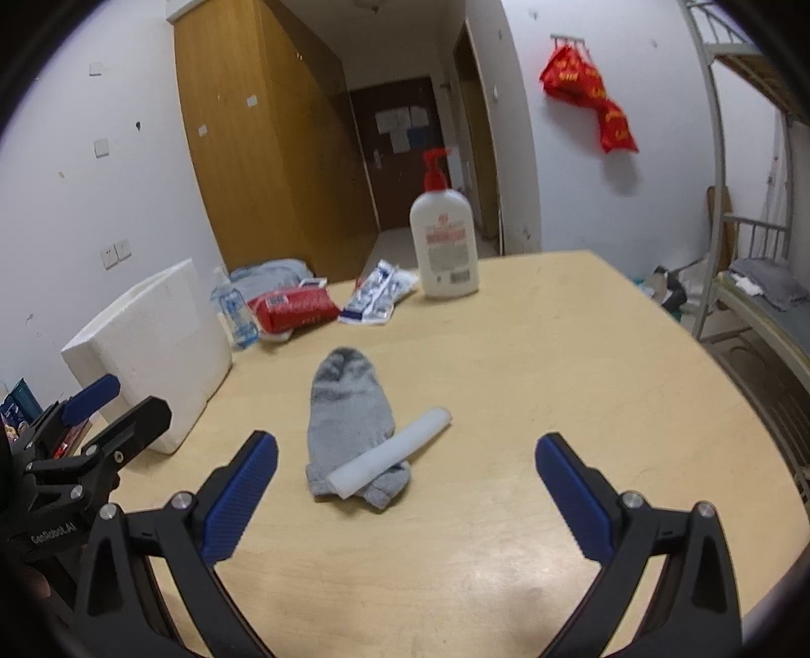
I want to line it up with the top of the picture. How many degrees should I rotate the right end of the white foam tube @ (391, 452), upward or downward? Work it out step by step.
Ends: right (449, 411); left (333, 489)
Result: turn it down by 34 degrees
